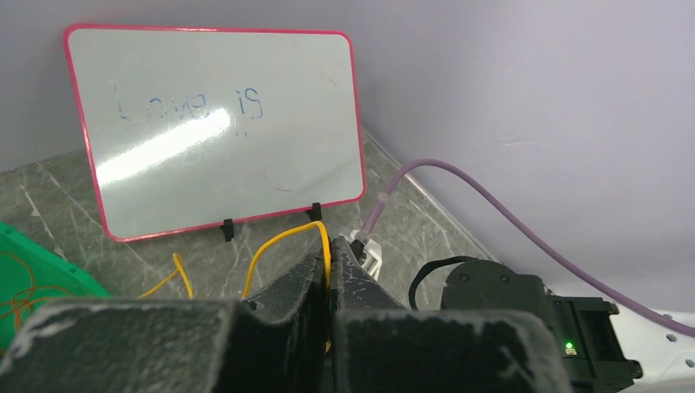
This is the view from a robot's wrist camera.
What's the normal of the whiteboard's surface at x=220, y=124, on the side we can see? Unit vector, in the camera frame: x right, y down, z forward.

[0.42, 0.10, -0.90]

